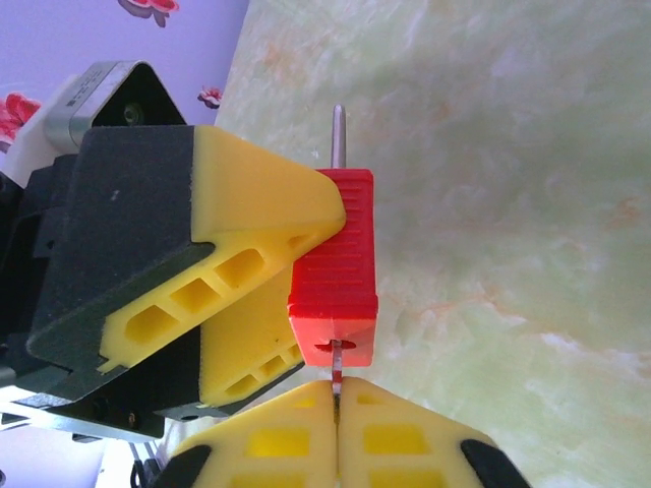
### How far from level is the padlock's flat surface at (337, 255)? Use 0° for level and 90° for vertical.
46°

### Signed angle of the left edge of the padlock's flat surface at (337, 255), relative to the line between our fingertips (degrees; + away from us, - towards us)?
4

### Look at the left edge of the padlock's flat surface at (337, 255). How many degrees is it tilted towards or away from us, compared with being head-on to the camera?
Away from us by 4°

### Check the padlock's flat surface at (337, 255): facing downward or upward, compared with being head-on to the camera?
Upward

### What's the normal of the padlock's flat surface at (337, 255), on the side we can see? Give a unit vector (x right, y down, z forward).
[-0.09, -0.51, -0.86]

